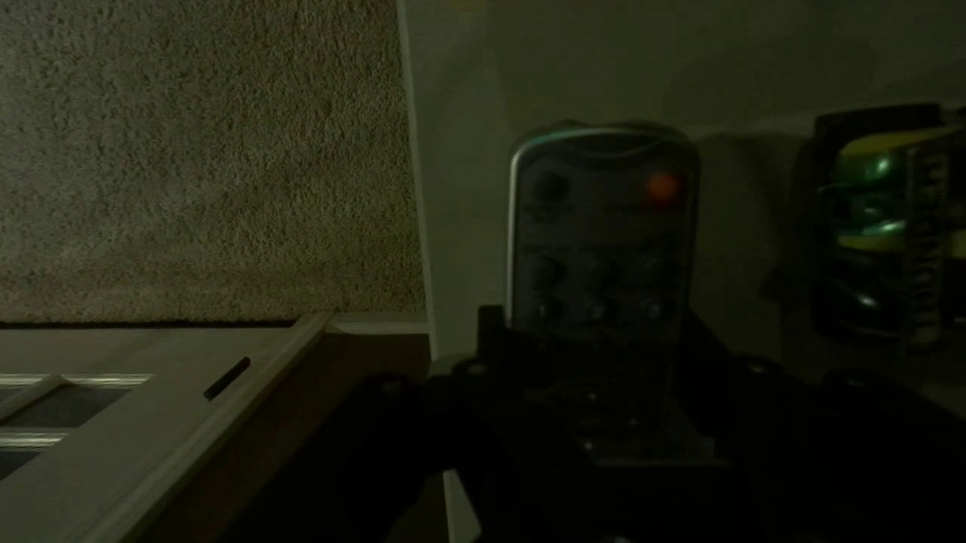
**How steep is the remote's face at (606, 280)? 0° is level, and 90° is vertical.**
3 degrees

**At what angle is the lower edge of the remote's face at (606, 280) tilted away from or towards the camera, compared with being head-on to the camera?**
17 degrees away from the camera

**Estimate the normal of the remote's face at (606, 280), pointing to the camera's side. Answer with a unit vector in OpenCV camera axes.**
x=-0.06, y=0.27, z=-0.96

